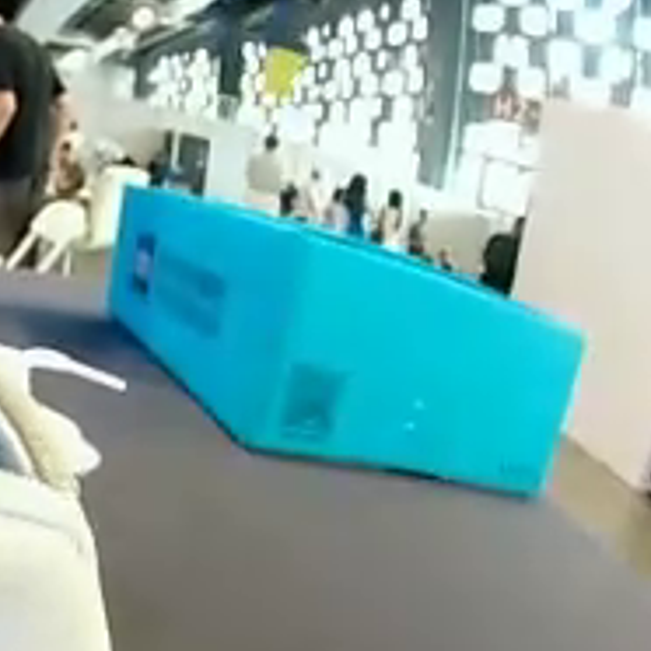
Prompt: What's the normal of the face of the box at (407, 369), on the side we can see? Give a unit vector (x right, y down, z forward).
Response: x=0.50, y=0.26, z=-0.82

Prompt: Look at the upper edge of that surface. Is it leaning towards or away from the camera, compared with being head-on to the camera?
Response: towards the camera

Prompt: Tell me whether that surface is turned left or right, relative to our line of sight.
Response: right

